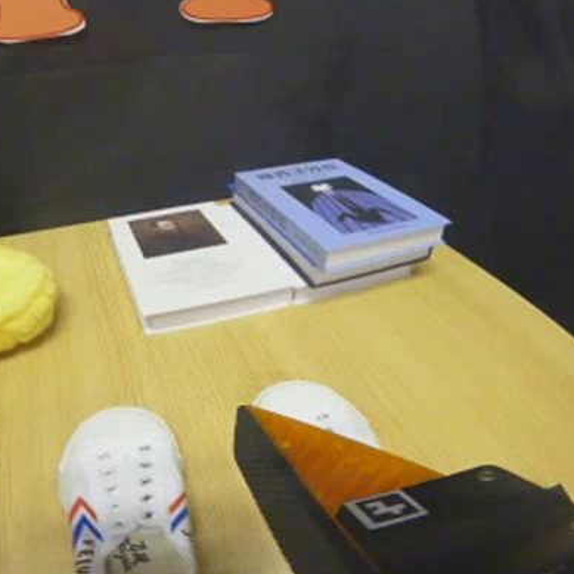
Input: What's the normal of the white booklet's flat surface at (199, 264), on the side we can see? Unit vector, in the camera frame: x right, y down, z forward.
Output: (0.03, -0.83, -0.56)
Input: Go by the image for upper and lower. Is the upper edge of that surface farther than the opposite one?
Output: Yep.
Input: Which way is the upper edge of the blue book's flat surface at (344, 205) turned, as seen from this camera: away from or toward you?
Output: Away from me.
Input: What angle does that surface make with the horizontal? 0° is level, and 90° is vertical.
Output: 0 deg.
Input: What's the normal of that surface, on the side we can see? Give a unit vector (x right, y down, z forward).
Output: (0.02, -0.82, -0.57)
